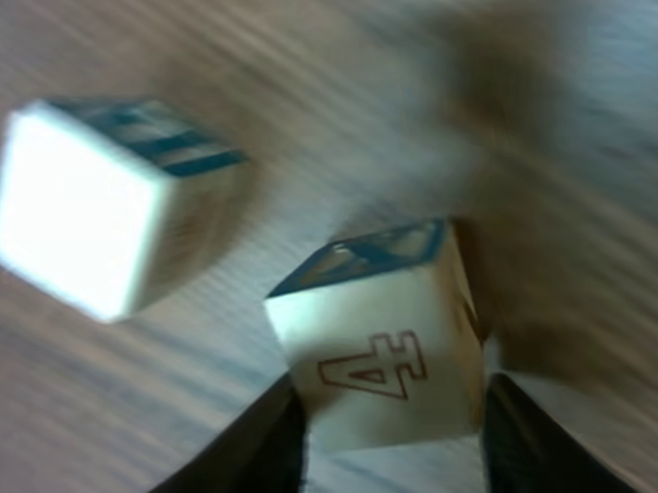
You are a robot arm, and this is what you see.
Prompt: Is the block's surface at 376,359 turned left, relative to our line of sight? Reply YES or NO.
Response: YES

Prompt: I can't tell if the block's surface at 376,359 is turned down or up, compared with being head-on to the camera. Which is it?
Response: down

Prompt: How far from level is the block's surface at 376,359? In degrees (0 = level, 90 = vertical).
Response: 4°

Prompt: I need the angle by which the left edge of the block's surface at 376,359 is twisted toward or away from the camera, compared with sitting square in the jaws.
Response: 8° away from the camera

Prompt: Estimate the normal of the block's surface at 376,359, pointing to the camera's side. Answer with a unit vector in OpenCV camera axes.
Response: x=-0.27, y=0.28, z=-0.92

